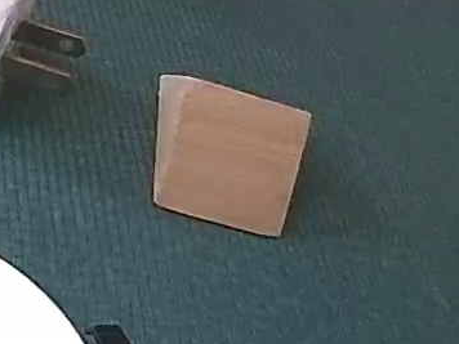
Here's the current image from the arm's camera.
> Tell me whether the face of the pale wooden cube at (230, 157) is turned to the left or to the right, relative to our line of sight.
Right.
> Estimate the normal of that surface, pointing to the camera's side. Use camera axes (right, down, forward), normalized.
x=0.26, y=0.08, z=-0.96
